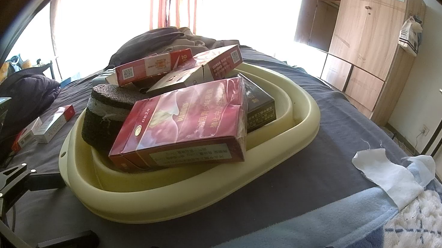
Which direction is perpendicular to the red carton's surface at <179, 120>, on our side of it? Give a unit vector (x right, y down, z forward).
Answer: [-0.23, -0.72, -0.65]
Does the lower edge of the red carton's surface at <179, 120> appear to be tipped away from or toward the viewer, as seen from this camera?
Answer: toward
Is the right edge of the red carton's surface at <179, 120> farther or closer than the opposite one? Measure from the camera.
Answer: closer
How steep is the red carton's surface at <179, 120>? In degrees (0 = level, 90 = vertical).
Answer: 17°
